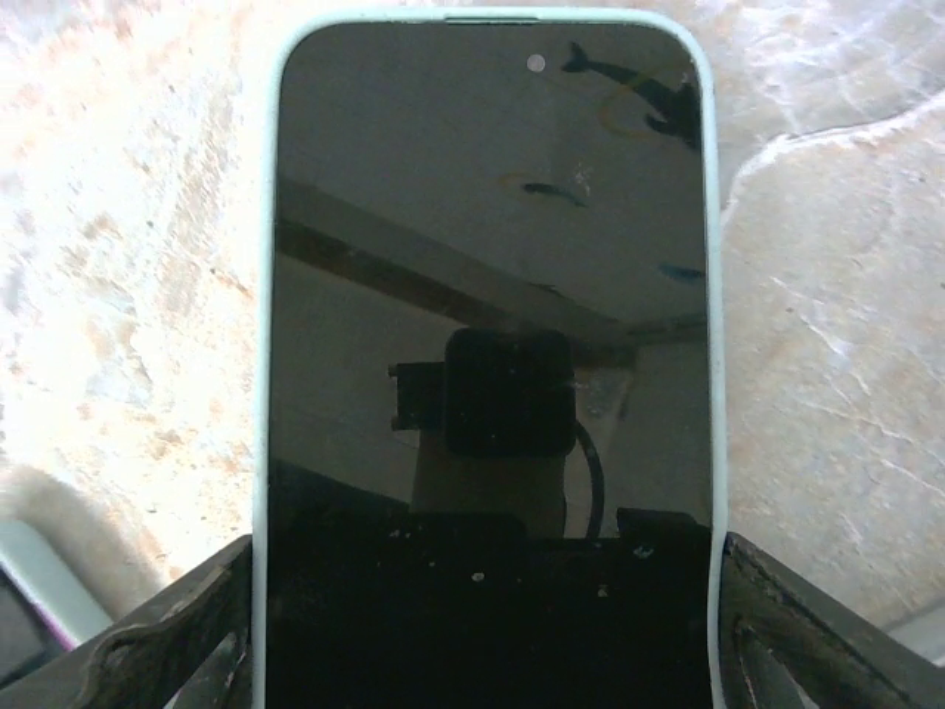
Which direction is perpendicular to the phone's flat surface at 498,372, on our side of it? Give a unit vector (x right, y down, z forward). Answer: [0.00, -0.08, -1.00]
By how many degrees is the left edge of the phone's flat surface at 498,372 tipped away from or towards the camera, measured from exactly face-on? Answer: 3° towards the camera
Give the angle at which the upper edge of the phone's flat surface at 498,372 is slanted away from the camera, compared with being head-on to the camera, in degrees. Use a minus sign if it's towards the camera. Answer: 3
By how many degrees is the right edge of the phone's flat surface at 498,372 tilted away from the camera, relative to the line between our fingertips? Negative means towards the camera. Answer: 2
